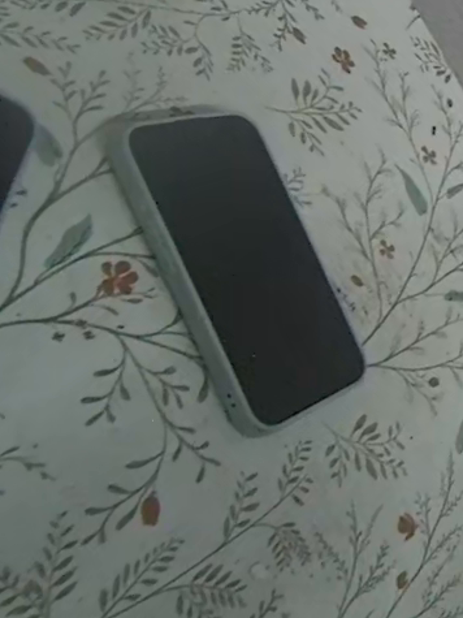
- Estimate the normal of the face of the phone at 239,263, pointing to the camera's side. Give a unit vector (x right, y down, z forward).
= [0.60, -0.35, -0.72]
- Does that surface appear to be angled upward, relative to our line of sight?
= yes
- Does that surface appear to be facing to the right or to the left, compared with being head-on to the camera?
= right
